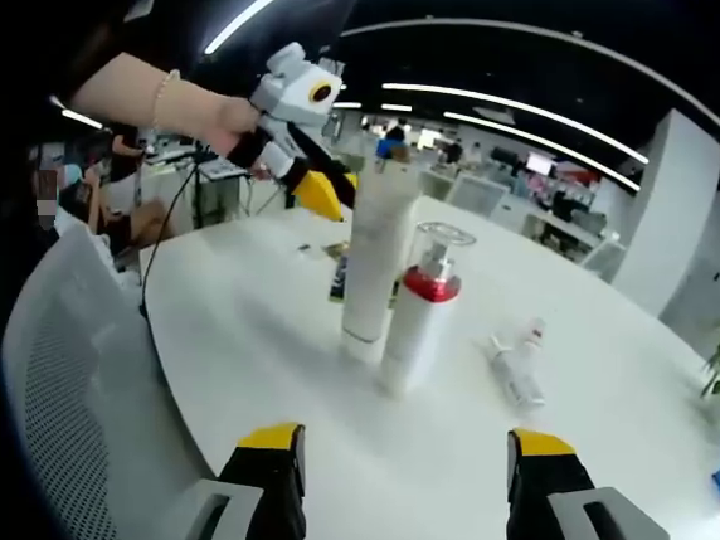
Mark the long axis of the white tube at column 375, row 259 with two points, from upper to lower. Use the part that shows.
column 397, row 162 and column 357, row 358
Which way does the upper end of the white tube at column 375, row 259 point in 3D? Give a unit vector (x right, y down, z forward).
x=0.15, y=-0.89, z=-0.44
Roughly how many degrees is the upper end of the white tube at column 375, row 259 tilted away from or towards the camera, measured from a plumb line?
Away by 2°
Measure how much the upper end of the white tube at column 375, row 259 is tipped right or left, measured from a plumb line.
Right by 1°
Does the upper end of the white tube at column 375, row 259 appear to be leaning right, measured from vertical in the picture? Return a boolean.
True
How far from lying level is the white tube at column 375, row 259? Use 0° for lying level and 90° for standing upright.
88°
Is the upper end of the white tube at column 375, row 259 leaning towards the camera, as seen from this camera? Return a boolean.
True
